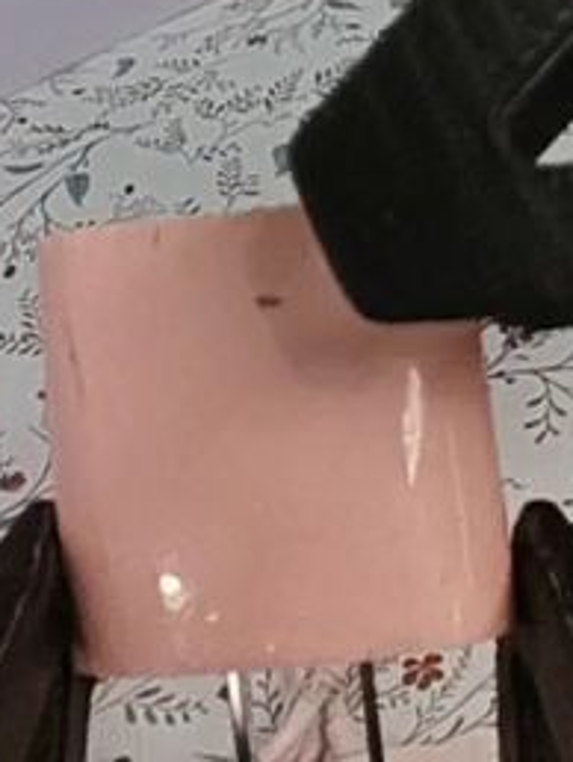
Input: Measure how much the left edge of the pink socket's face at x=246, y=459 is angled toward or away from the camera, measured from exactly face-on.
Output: away from the camera by 6°
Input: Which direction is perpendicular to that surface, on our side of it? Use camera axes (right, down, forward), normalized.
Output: [-0.07, -0.05, -1.00]
